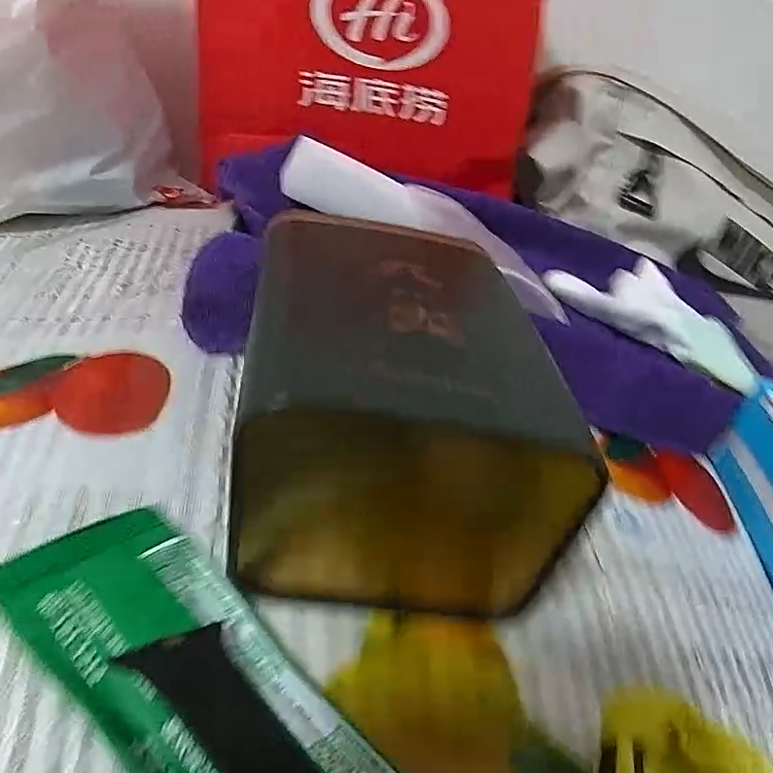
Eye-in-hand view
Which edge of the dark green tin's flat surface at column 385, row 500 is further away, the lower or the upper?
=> the lower edge
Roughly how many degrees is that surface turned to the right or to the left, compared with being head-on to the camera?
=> to the right by 5 degrees
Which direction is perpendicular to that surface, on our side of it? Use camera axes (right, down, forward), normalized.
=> (0.08, 0.56, -0.82)
